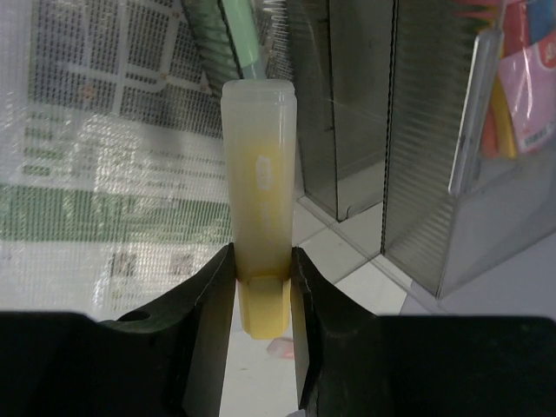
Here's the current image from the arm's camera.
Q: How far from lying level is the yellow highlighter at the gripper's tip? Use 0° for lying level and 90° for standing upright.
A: 9°
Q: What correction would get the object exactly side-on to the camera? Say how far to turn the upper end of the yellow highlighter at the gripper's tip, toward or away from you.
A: Turn it 26° away from me
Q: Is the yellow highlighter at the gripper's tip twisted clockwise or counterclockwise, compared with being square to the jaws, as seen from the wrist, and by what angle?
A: 1° CCW
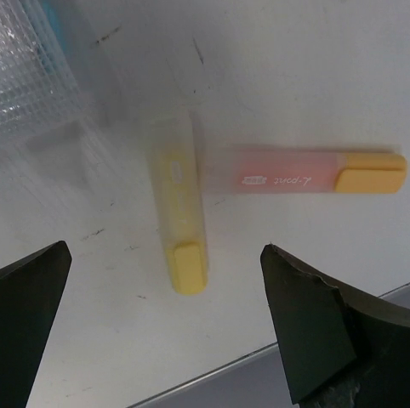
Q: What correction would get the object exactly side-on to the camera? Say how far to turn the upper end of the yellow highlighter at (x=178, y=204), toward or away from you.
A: Turn it 25° away from me
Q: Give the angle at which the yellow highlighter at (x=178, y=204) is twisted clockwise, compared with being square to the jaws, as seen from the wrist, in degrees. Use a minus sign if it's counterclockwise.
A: -9
